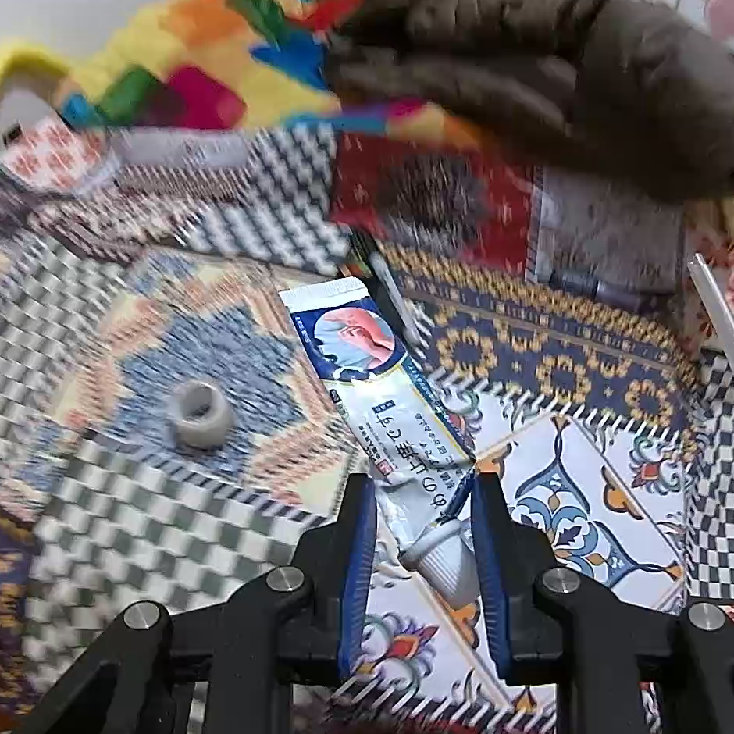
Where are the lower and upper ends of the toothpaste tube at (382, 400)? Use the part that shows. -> (452, 523) and (315, 274)
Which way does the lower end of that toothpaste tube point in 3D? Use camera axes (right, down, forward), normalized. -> (0.43, 0.79, -0.44)
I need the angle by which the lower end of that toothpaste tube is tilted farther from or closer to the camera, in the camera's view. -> 24° closer to the camera
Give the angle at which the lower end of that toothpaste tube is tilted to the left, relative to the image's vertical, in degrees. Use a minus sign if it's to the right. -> -29
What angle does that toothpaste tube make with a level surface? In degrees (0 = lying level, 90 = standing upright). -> 4°
